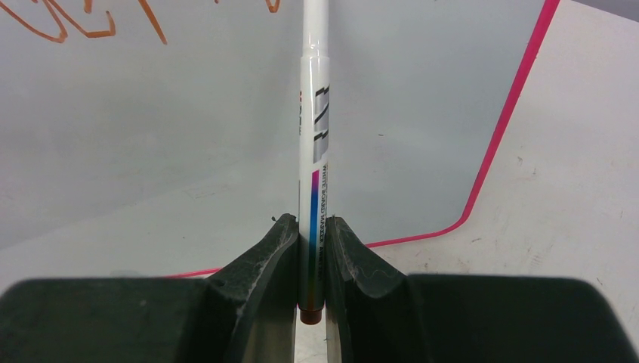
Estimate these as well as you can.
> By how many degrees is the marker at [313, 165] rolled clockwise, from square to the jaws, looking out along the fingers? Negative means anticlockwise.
1
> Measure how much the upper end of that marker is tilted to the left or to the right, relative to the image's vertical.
To the right by 1°.
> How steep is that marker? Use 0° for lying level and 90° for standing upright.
18°.
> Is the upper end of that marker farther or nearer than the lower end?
Nearer.
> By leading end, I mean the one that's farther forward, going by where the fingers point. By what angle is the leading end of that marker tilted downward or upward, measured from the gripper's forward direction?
Upward by 49°.
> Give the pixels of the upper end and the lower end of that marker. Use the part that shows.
[316, 0] and [310, 324]
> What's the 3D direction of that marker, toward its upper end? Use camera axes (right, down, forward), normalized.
(0.02, -0.99, -0.16)
